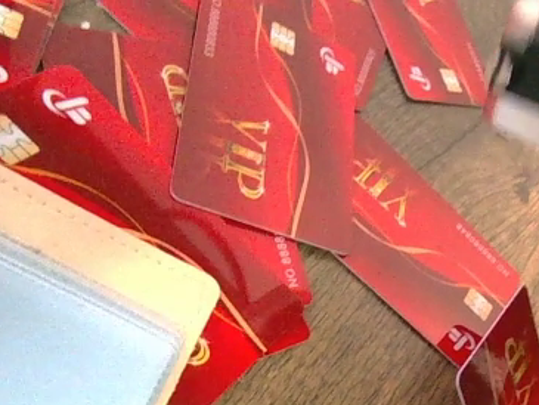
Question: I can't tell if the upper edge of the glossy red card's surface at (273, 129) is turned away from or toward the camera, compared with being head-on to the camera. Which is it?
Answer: Away from the camera

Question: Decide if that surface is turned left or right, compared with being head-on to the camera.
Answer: Right

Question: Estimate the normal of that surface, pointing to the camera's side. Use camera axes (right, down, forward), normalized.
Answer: (0.38, -0.52, -0.76)

